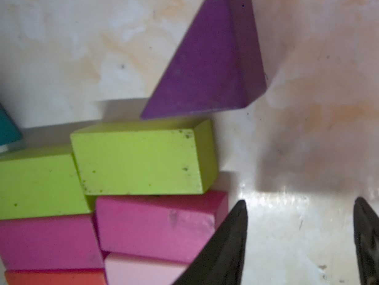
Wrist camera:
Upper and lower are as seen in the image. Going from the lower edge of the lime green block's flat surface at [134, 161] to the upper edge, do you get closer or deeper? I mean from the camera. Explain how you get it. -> Normal (right, down, forward): x=-0.50, y=0.36, z=-0.79
Result: closer
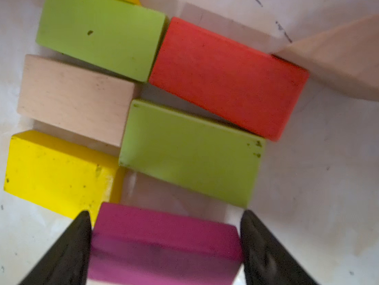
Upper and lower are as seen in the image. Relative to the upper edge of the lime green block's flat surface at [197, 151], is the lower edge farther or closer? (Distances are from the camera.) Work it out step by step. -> Normal (right, down, forward): x=-0.09, y=0.25, z=-0.96
Result: farther
